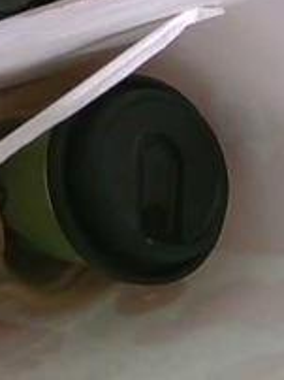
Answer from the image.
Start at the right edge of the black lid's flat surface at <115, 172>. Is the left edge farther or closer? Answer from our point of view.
closer

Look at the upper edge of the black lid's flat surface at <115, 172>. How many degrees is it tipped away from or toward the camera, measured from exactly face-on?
5 degrees away

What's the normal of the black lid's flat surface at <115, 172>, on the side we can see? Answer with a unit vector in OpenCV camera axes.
(0.60, -0.06, -0.80)

